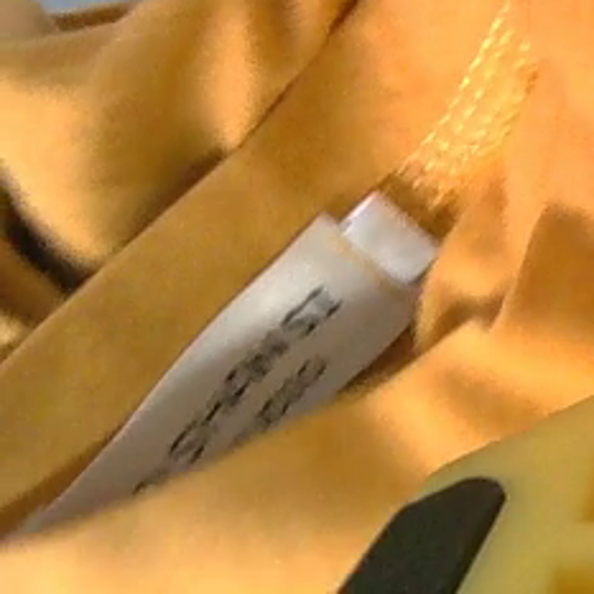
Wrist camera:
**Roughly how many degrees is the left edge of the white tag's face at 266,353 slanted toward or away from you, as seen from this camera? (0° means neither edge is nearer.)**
away by 2 degrees

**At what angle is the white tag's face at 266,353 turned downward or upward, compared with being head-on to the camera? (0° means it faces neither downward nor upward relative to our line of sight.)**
down by 25 degrees

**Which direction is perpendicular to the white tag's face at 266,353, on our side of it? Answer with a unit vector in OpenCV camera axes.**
(-0.02, 0.38, -0.92)

